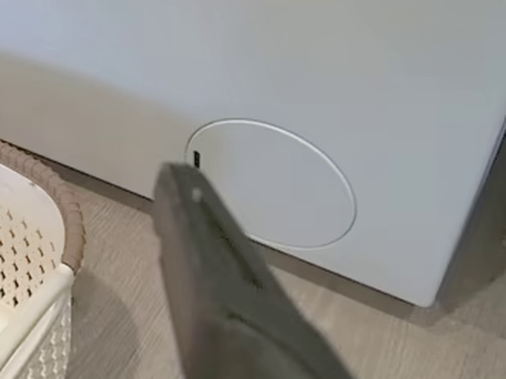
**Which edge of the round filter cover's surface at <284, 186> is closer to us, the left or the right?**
Right.

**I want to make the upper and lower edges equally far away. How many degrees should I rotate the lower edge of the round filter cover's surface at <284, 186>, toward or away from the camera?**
Turn it toward the camera by 48 deg.

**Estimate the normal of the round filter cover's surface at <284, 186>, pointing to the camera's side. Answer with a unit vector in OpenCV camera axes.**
(-0.37, 0.70, -0.61)

